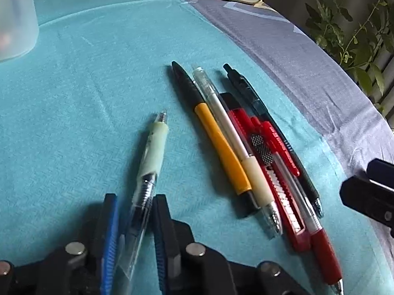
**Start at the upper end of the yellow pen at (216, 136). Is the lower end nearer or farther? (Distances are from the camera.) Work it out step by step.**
Ends: lower (253, 212); upper (173, 62)
Axis, upper to lower (right, down, forward): (0.38, 0.80, -0.47)
Result: nearer

